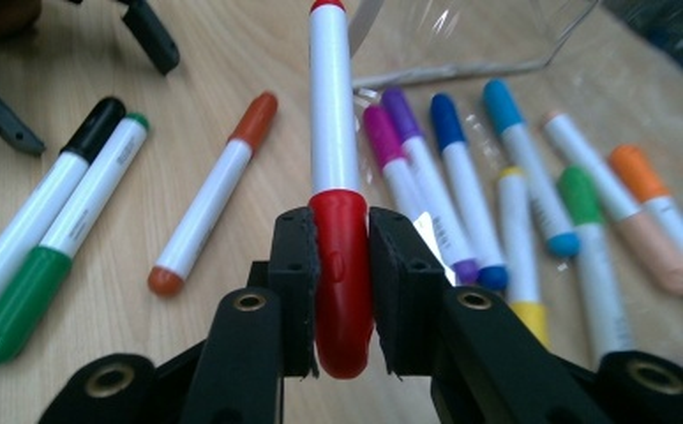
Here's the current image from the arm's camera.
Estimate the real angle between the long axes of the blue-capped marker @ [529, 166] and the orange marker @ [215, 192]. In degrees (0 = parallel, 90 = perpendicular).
20 degrees
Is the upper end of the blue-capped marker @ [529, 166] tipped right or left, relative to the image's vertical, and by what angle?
26 degrees left
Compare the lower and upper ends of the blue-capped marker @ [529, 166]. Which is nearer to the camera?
lower
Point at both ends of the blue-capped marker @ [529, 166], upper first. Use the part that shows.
[488, 81] and [572, 255]
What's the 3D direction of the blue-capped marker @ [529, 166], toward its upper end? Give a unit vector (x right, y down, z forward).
(-0.10, -0.83, 0.55)
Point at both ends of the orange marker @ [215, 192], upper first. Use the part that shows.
[271, 93] and [158, 294]
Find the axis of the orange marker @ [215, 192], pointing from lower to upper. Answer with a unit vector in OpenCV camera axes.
(0.25, -0.78, 0.57)
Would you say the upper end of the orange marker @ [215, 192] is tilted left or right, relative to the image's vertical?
right
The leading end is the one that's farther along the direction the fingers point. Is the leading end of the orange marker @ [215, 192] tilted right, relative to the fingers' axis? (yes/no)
yes
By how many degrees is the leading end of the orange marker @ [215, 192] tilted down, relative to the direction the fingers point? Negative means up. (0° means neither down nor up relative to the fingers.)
-38
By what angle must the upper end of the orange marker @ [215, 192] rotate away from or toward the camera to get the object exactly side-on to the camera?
turn it 33 degrees toward the camera
